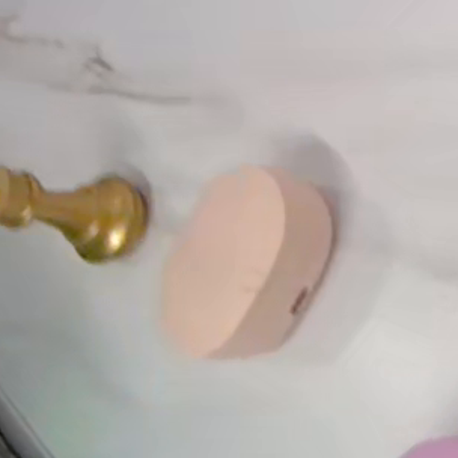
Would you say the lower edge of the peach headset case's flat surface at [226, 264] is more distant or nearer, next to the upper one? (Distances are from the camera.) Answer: nearer
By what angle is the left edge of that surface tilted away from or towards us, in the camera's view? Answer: away from us by 44°
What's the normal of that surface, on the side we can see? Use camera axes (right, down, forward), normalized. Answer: x=-0.68, y=-0.18, z=-0.71
